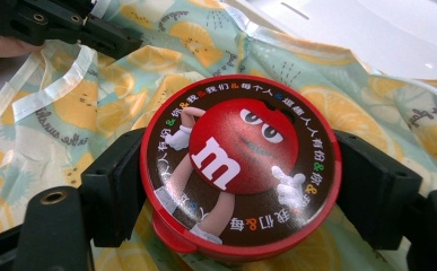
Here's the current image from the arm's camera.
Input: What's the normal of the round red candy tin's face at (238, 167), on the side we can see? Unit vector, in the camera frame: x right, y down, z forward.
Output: (0.00, -0.48, -0.88)
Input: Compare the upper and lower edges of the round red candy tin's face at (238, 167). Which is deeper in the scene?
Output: Upper
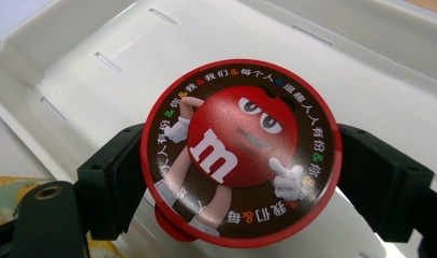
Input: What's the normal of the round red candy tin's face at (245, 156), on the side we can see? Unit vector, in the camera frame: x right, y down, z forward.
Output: (-0.08, -0.37, -0.93)
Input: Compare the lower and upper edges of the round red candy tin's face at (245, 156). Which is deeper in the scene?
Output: Upper
